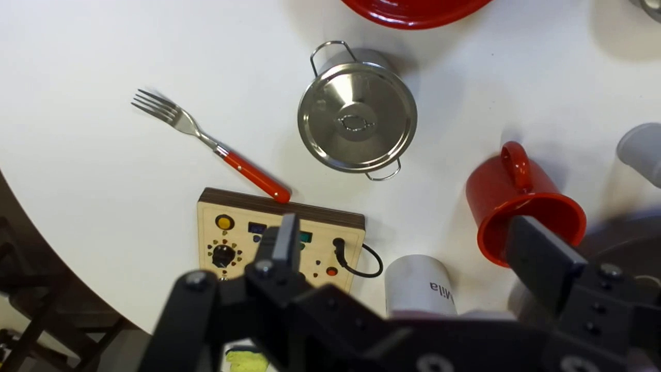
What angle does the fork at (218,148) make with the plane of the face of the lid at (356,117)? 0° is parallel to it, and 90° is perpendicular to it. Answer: 4 deg
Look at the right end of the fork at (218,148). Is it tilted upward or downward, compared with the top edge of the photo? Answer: Down
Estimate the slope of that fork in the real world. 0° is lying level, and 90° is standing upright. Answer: 3 deg
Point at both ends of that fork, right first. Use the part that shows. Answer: (289,200) and (138,89)
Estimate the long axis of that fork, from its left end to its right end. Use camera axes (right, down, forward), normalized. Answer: (0.76, 0.59, 0.26)
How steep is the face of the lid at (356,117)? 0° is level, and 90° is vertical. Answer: 1 deg
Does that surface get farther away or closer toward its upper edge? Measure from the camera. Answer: Closer
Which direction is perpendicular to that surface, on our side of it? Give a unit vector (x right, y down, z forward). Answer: (-0.05, 0.56, -0.83)
